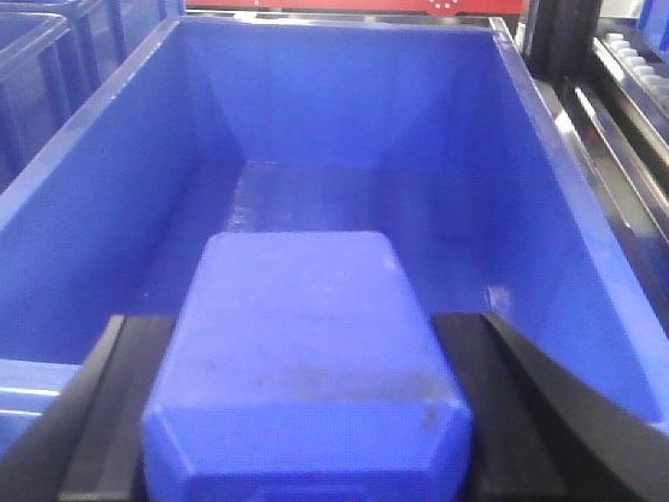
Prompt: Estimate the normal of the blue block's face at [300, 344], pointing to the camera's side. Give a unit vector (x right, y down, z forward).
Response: (0.03, -0.88, -0.47)

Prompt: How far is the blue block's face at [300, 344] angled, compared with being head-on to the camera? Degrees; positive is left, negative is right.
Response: -1

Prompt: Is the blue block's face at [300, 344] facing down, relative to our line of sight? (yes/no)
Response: No

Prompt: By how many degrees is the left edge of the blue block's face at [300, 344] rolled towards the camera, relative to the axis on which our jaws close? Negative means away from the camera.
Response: -1

